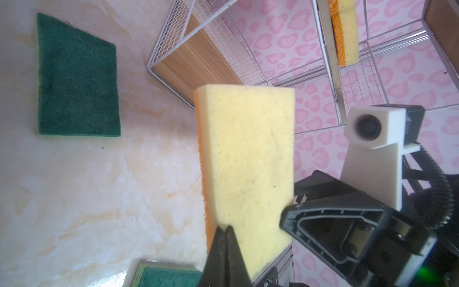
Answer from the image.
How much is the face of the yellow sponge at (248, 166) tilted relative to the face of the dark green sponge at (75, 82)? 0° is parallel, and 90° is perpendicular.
23°
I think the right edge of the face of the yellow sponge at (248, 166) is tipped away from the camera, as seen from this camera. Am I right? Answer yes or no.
yes
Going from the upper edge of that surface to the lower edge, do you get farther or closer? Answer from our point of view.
farther
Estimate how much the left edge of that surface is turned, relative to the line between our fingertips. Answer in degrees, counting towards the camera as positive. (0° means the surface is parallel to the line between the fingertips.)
34
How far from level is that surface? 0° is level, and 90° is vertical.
22°
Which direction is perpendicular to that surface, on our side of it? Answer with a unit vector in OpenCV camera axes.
x=0.60, y=0.08, z=-0.80
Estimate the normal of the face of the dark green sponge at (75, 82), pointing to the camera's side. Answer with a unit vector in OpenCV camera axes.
x=0.82, y=-0.13, z=-0.55
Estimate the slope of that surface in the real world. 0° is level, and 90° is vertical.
1°
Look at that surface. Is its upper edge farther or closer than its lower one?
farther
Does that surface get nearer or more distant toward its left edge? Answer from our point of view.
nearer
